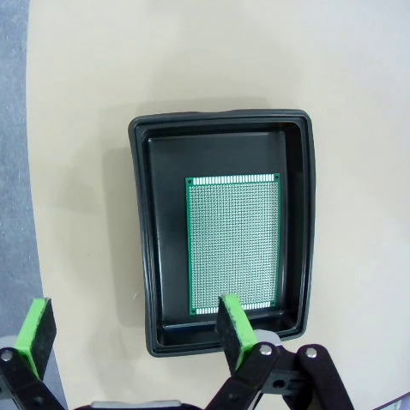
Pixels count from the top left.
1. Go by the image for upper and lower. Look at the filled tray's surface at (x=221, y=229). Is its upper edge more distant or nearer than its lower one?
Nearer
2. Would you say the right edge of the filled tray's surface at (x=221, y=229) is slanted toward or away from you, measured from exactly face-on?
Away
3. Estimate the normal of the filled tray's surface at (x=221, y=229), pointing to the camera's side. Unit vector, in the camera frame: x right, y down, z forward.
(0.16, 0.15, -0.97)
